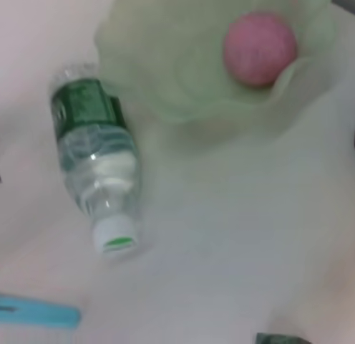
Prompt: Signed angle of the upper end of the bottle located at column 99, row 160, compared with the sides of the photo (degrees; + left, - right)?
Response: 15

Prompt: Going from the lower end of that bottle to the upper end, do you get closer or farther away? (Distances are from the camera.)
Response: Farther away

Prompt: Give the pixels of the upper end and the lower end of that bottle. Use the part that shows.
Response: column 74, row 65 and column 122, row 250

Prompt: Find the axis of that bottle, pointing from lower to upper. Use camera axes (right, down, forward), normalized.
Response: [-0.28, -0.86, 0.42]

